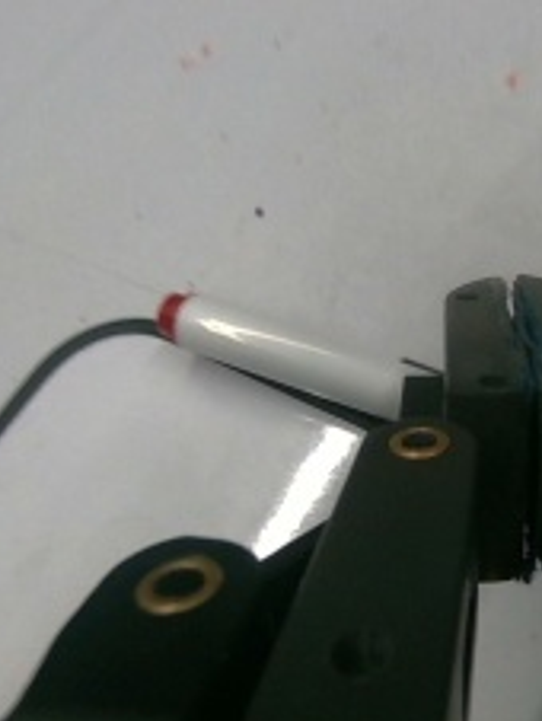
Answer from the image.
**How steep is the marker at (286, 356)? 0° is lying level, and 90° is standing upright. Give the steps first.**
Ends: left (160, 308); right (403, 401)
Axis, right to left (right, down, forward): (-0.85, -0.34, 0.41)
Up: (-0.28, -0.48, -0.83)
Result: 4 degrees.

